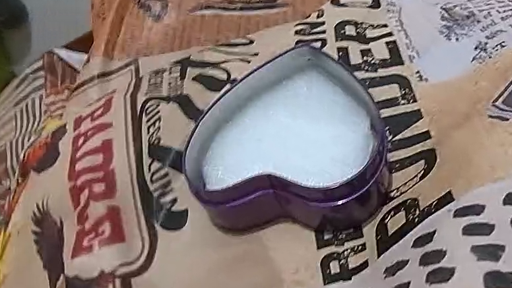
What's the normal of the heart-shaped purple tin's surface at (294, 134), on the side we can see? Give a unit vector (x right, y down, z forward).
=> x=-0.37, y=-0.63, z=-0.69
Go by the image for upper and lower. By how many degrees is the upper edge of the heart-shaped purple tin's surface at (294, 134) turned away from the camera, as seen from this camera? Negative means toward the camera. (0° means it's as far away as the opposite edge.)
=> 43
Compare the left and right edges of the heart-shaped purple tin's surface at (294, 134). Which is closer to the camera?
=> right
